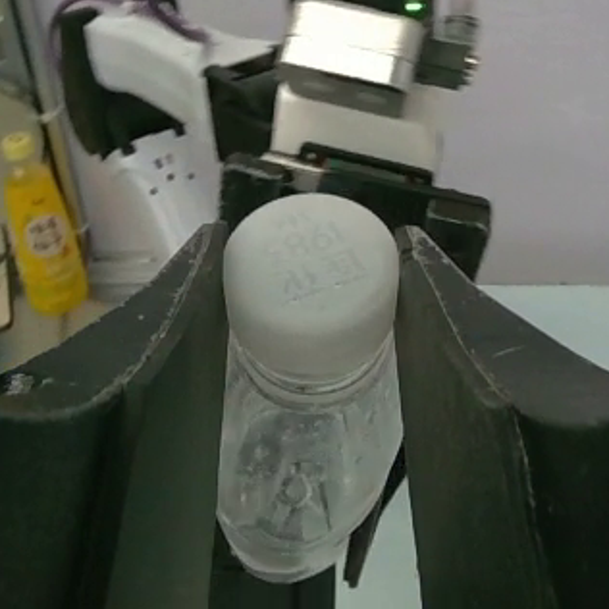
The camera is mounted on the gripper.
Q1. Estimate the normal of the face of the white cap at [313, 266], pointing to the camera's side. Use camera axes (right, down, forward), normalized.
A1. [0.01, -0.46, -0.89]

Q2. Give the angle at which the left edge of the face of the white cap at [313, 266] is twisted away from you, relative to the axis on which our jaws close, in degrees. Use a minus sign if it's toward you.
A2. -2

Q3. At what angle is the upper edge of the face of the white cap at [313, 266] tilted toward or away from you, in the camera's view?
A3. Away by 30 deg.

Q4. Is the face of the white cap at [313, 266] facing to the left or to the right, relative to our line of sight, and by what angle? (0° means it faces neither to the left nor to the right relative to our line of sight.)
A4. Right by 1 deg.

